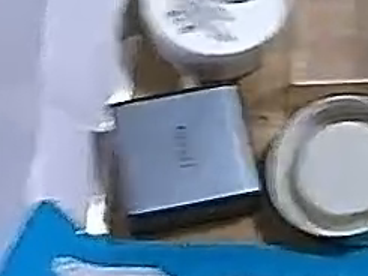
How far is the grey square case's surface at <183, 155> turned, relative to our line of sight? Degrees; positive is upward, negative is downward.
18
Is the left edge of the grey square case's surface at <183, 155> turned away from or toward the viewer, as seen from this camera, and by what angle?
Away from the viewer by 3°
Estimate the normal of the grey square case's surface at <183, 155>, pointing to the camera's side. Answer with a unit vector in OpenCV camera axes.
x=-0.05, y=-0.33, z=-0.94
